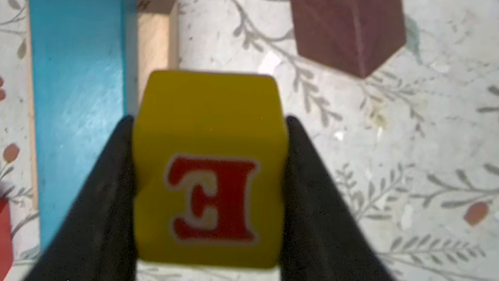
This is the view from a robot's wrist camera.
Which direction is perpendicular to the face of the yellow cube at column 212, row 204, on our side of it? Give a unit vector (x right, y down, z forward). [0.02, 0.61, -0.79]
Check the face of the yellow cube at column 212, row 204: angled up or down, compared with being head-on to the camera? Down.
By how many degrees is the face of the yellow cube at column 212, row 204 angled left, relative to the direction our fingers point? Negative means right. 4
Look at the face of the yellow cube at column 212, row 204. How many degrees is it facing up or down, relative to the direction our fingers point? 17° up.
